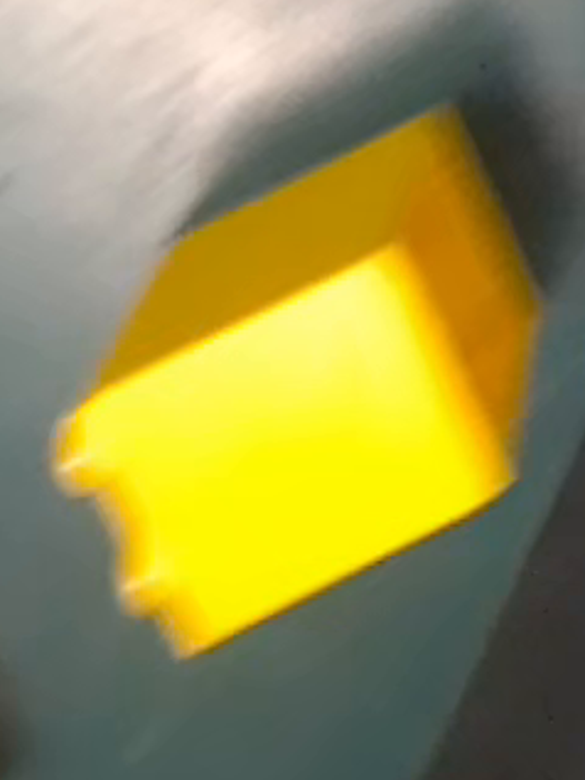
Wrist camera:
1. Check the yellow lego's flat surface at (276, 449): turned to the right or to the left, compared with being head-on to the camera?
Left.
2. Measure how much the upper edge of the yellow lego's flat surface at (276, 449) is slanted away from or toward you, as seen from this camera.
Toward by 37 degrees.
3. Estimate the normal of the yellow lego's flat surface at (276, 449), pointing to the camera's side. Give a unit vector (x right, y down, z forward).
x=-0.21, y=0.56, z=-0.80
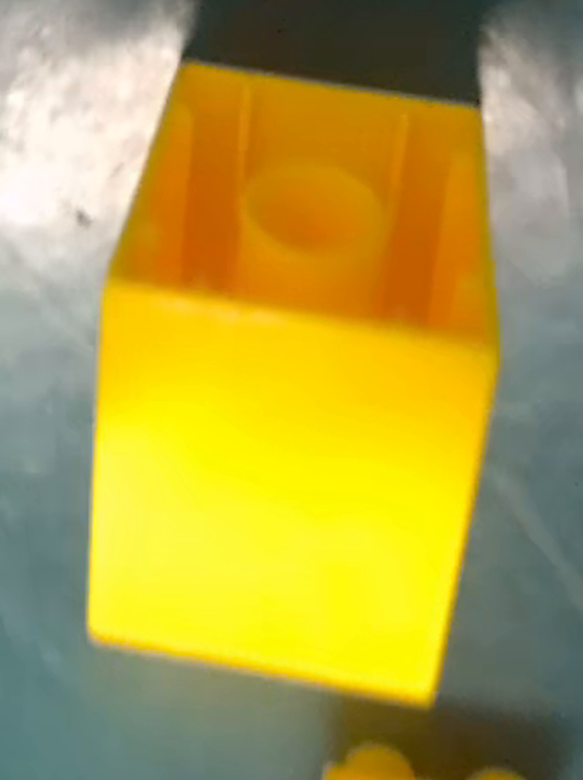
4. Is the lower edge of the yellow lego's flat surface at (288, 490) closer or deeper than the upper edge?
Deeper.
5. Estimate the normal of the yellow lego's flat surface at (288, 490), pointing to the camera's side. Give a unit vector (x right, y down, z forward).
x=-0.10, y=0.68, z=-0.73
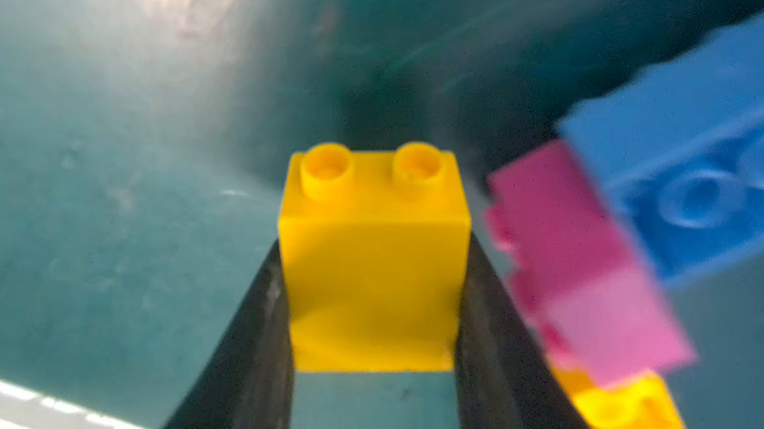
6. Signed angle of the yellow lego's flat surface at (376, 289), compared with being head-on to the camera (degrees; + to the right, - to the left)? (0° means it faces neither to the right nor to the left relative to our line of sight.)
1
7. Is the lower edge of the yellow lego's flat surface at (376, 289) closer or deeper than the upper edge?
Deeper.
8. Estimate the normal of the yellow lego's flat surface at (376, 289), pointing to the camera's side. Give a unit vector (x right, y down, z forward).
x=0.03, y=0.66, z=-0.75
